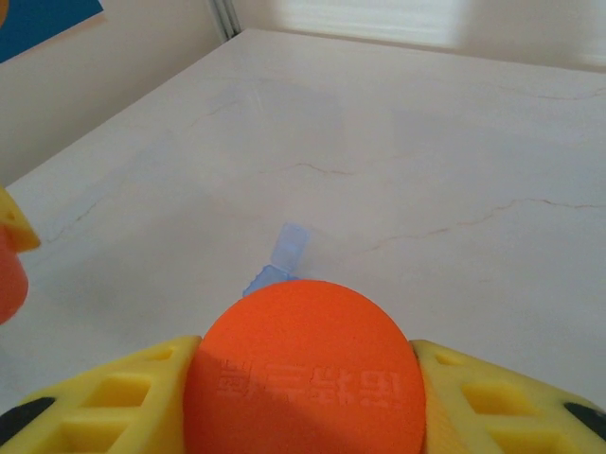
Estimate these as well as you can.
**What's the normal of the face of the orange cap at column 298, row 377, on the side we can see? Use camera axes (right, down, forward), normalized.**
(-0.01, -0.54, -0.84)

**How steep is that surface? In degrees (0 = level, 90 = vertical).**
14°.

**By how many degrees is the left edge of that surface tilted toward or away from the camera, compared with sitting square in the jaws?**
Away by 1°.

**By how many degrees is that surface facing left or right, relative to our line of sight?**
Left by 1°.

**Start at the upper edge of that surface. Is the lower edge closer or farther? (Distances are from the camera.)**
Closer.

